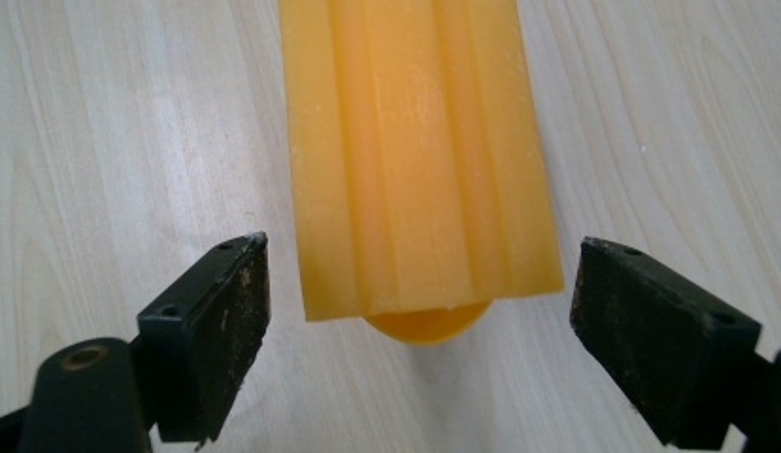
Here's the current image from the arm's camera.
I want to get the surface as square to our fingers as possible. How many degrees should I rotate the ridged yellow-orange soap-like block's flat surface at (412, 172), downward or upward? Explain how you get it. Normal (right, down, forward): (0.01, -0.13, -0.99)
Fingers: (-0.03, -0.31, 0.95)
Result: Turn it 25° down.
